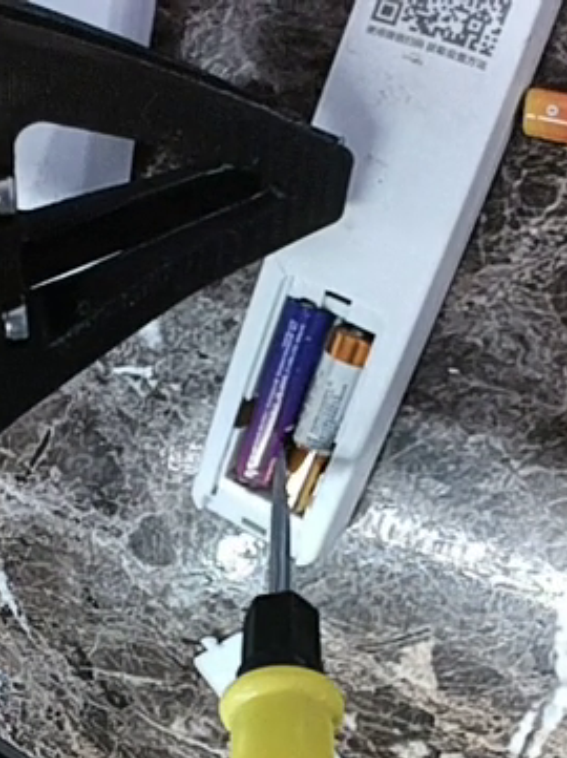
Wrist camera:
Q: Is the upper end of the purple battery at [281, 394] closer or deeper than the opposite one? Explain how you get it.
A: Ends: upper [315, 304]; lower [246, 485]
Axis, lower to upper (right, down, forward): (0.34, -0.90, -0.26)
Result: closer
